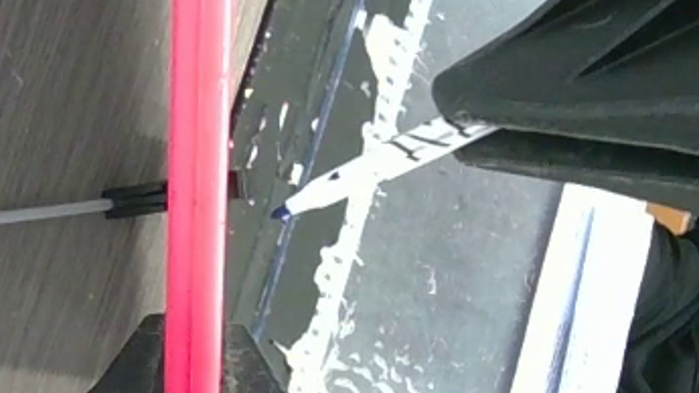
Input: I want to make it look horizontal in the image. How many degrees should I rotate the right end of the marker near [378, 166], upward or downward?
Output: Turn it down by 25°.
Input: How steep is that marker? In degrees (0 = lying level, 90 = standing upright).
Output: 54°.
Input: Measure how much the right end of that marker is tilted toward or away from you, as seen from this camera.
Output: Toward by 14°.
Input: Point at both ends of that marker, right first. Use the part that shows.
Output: [489, 115] and [272, 214]
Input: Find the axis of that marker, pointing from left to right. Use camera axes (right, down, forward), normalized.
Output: (0.88, -0.39, -0.28)
